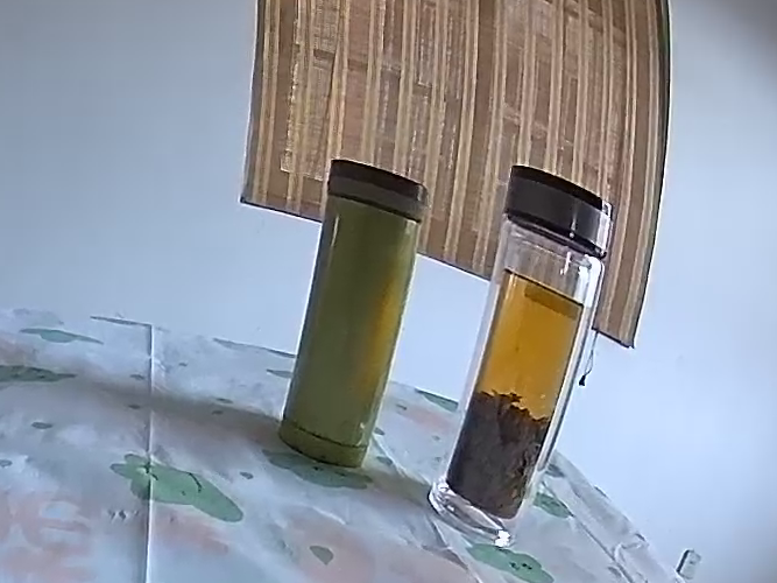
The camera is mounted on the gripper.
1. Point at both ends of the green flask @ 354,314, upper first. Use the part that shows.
381,168 and 316,461
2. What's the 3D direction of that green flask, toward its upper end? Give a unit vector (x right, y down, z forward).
x=0.28, y=-0.96, z=-0.06
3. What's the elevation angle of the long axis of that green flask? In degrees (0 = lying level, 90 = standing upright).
90 deg
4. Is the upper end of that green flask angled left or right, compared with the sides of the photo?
right
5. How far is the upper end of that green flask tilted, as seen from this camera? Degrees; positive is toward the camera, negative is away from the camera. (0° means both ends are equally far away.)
6
